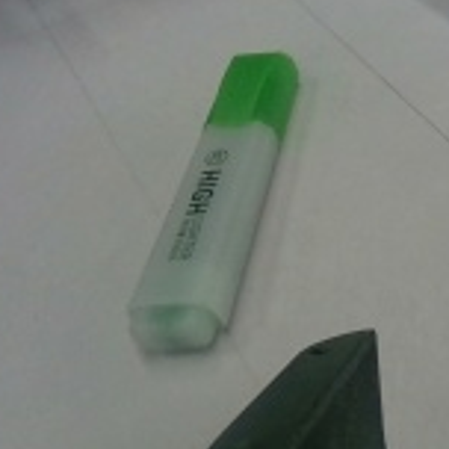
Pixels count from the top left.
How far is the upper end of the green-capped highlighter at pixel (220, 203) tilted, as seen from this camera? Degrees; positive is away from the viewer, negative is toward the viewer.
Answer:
41
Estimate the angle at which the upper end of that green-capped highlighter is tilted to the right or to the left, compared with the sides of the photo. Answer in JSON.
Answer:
{"direction": "right", "degrees": 20}
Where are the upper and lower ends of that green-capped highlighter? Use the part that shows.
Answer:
(276, 50) and (165, 355)
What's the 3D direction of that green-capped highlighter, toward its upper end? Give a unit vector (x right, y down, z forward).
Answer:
(0.26, -0.75, 0.61)
